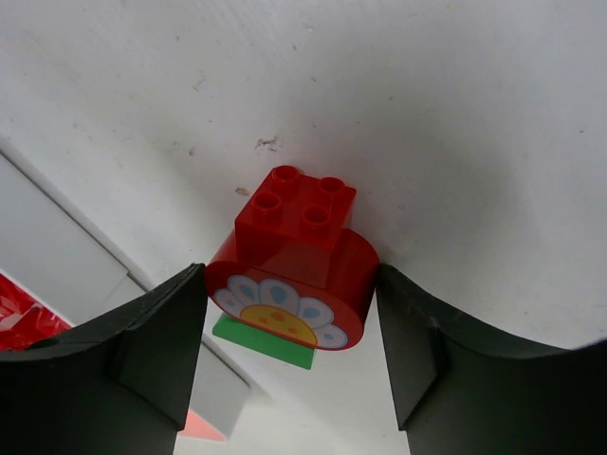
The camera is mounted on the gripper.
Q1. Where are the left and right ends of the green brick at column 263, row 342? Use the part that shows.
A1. column 214, row 324 and column 313, row 360

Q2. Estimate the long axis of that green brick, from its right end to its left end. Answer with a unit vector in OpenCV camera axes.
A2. [-0.94, -0.27, 0.22]

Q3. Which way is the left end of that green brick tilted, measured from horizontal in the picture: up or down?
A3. Up.

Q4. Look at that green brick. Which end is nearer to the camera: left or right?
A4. The right end.

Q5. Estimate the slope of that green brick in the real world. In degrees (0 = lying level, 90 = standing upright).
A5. 0 degrees.

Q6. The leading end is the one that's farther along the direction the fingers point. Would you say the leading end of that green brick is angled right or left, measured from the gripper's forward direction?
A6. Left.

